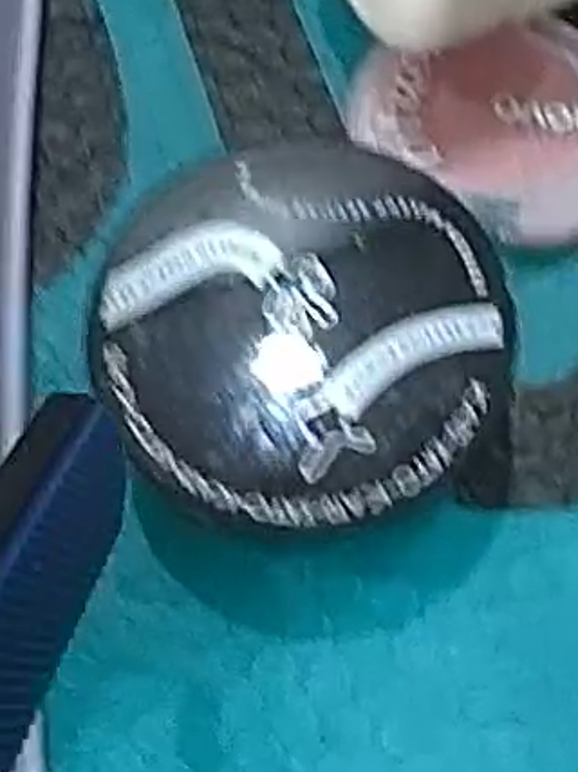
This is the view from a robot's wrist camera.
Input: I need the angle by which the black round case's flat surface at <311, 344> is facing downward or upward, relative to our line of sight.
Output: 21° up
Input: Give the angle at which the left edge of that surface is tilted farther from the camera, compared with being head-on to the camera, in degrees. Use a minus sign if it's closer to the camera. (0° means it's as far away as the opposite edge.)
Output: 2
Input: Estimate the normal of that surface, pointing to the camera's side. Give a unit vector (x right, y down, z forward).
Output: [-0.06, -0.32, -0.95]
